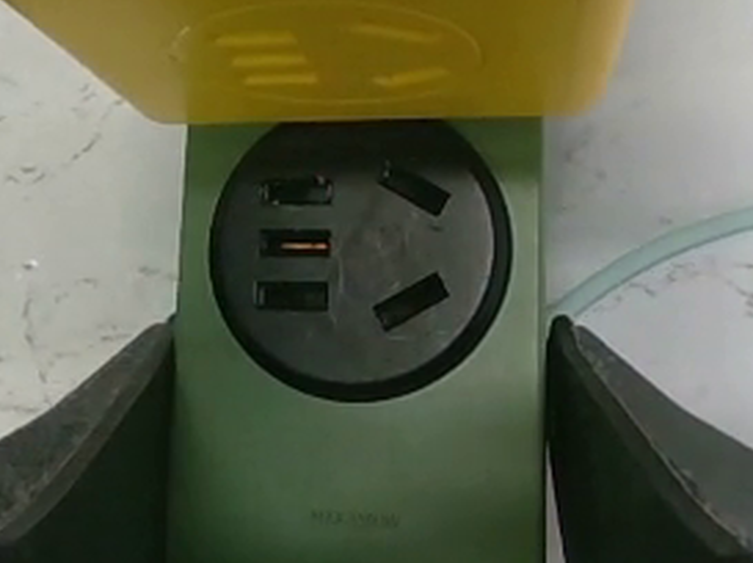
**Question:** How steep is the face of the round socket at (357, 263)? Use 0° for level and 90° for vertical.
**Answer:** 3 degrees

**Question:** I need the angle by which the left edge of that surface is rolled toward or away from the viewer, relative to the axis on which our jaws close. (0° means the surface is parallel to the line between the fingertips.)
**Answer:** 5 degrees away

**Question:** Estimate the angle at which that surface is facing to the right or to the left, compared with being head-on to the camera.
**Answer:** 7 degrees left

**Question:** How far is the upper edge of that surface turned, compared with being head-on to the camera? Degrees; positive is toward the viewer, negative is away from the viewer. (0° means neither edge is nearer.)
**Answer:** -9

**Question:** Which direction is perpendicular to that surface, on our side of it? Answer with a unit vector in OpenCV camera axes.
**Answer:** x=-0.09, y=-0.13, z=-0.99

